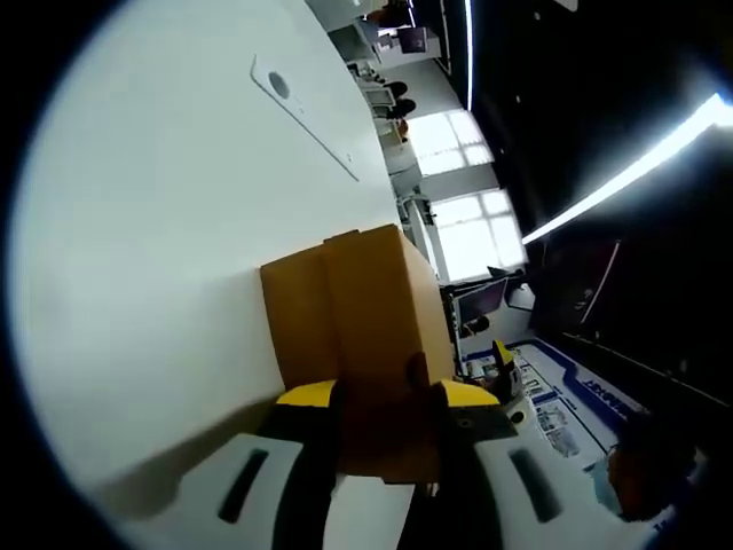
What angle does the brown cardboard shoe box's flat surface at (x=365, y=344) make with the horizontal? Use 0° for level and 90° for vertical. 89°
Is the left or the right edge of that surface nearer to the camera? the right edge
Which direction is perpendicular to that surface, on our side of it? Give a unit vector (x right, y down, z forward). x=-0.31, y=-0.09, z=-0.94
